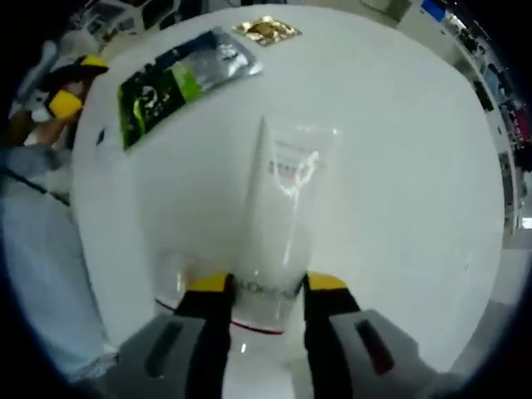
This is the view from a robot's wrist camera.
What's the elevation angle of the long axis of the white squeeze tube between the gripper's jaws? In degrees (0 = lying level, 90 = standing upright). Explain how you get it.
Ends: upper 296,121; lower 258,331
Axis, lower to upper (right, down, forward): (0.19, -0.96, 0.23)
Up: (0.01, -0.05, -1.00)
Result: 10°
